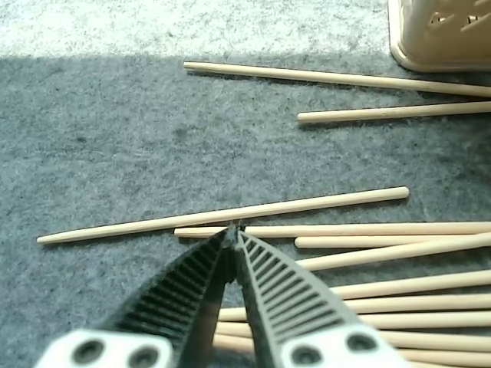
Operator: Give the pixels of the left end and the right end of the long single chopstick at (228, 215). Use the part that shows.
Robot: (37, 240) and (409, 191)
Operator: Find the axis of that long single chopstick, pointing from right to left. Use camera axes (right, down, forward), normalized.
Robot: (-0.99, 0.14, 0.09)
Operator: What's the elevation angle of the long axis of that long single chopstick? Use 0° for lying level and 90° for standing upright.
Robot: 0 deg.
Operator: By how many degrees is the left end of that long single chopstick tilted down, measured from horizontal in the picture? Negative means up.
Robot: 8
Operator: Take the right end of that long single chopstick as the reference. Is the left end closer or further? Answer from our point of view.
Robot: Further.
